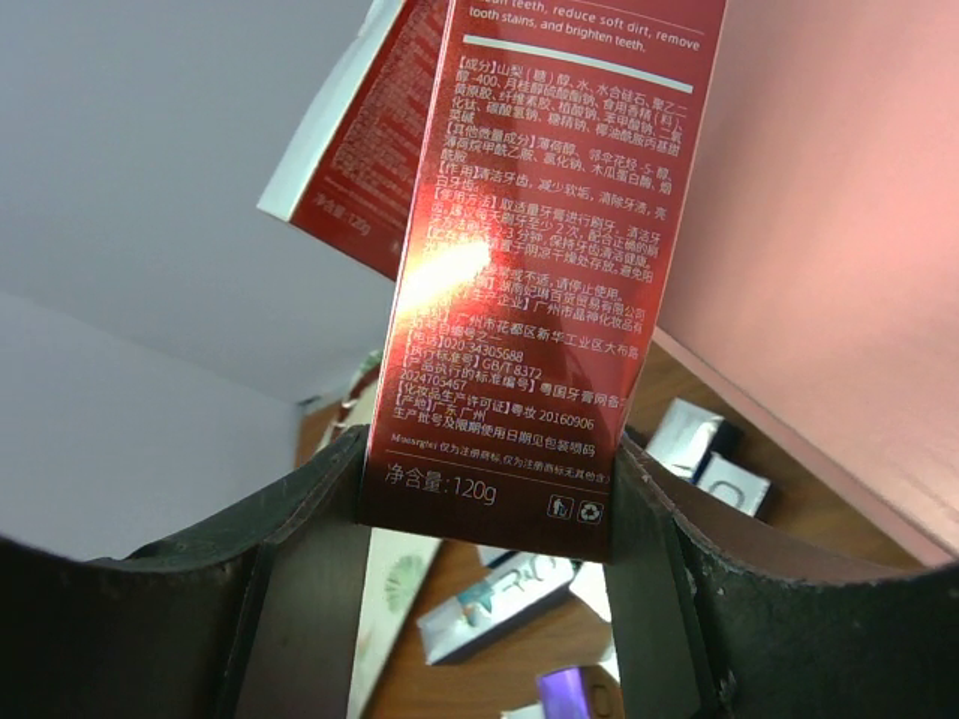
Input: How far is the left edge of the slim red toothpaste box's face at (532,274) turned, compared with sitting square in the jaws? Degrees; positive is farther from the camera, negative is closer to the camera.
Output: 0
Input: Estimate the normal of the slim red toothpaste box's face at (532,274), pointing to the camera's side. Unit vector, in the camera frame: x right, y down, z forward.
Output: (-0.01, 0.02, -1.00)
